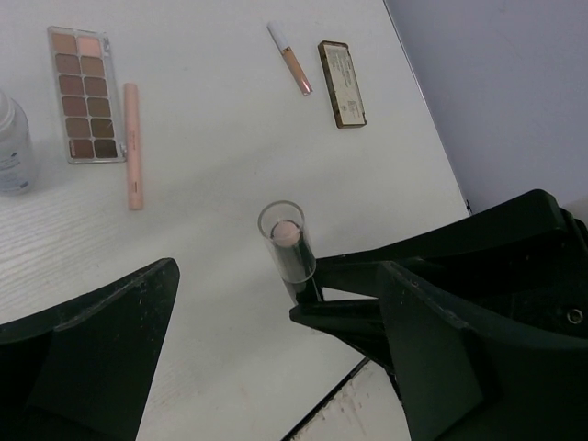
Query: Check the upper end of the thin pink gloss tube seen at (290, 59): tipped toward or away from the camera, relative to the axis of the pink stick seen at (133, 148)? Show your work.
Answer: Ends: upper (269, 22); lower (309, 94)
Axis, lower to upper (right, down, forward): (-0.50, -0.85, -0.18)
Other ends: upper (131, 83); lower (136, 210)
Other axis, lower to upper: (-0.09, -0.99, 0.11)
Result: toward the camera
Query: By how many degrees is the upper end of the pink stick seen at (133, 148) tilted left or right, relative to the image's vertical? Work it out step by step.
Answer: Ends: upper (131, 83); lower (136, 210)
Result: left by 2 deg
